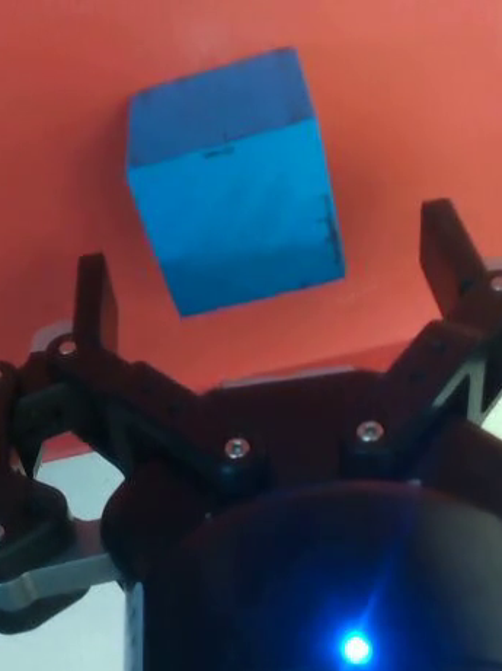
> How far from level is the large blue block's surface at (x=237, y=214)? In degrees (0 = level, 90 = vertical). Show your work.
Normal (right, down, forward): x=0.02, y=0.61, z=-0.80
Up: x=0.06, y=0.62, z=-0.78
Result: 3 degrees.
